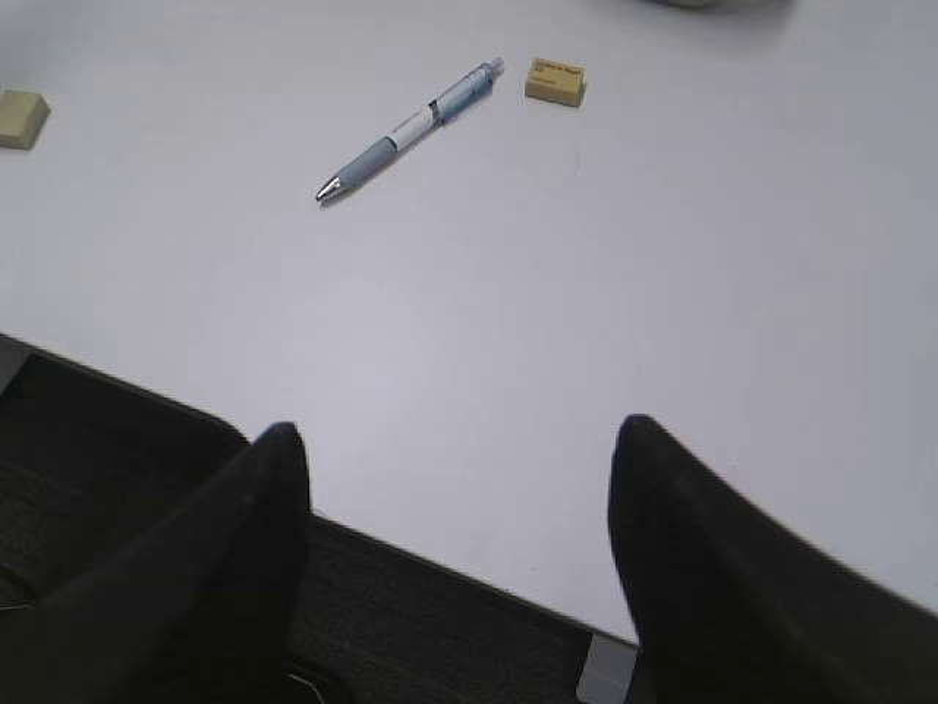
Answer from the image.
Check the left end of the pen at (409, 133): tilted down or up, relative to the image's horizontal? Down.
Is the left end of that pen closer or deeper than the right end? Closer.
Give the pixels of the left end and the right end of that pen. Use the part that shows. (317, 200) and (504, 63)
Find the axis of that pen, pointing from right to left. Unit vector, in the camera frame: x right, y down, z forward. x=-0.68, y=0.64, z=-0.36
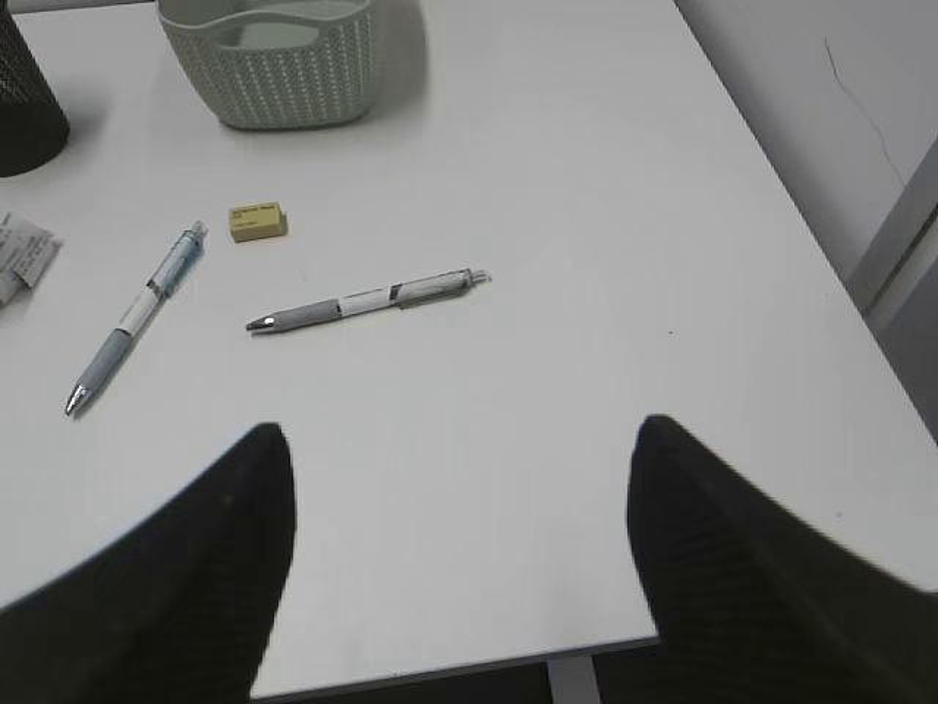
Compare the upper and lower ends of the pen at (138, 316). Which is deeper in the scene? Upper.
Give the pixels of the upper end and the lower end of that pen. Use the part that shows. (204, 224) and (67, 414)
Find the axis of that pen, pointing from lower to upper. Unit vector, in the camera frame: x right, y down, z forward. x=0.27, y=-0.78, z=0.56
